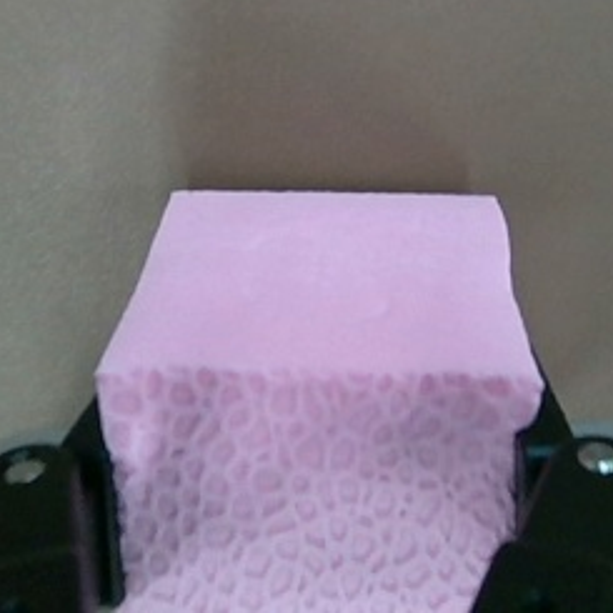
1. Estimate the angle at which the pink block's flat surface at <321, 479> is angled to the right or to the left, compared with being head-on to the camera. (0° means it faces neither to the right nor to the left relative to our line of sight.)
1° left.
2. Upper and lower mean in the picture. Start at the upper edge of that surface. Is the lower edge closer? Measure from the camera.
No.
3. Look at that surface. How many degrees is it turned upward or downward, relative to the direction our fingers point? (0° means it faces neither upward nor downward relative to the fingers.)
2° up.
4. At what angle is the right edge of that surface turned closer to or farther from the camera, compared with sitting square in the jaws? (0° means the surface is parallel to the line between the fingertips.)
2° farther.
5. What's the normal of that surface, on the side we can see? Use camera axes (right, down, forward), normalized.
(-0.04, 0.36, -0.93)
